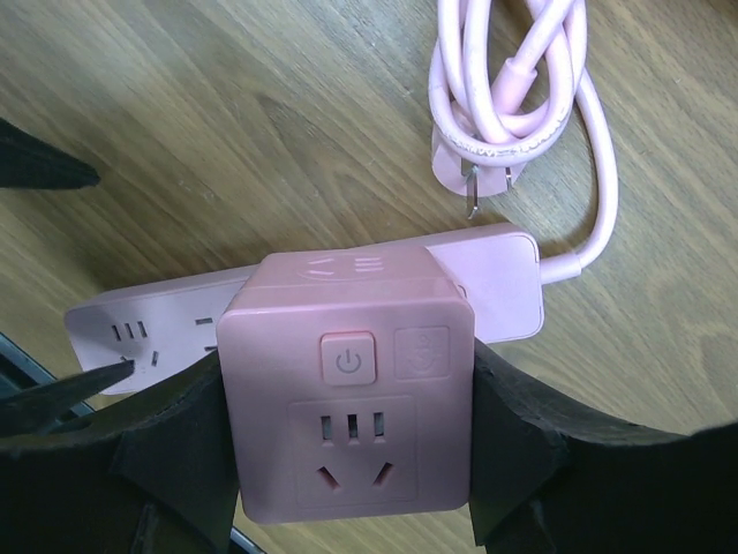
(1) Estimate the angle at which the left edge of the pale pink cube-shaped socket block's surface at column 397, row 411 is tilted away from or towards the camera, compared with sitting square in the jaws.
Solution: 3 degrees towards the camera
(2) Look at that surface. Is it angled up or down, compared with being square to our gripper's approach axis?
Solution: up
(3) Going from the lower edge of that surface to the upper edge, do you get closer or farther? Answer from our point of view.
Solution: closer
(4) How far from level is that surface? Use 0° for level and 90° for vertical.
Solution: 8 degrees
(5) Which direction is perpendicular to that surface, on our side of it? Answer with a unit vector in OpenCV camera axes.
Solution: (0.05, 0.21, -0.98)
